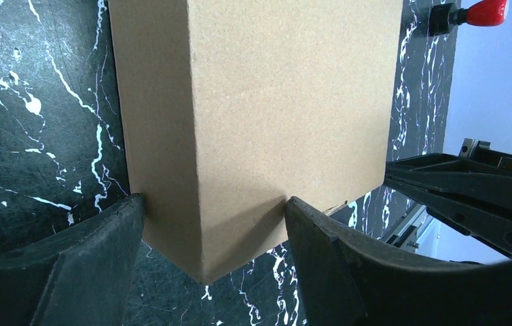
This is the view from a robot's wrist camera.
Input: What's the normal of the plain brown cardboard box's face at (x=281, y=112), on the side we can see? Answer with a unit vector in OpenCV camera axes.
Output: [0.72, 0.17, -0.67]
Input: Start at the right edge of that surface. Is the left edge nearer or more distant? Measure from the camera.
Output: nearer
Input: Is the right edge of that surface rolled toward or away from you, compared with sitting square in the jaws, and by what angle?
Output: away from me by 39°
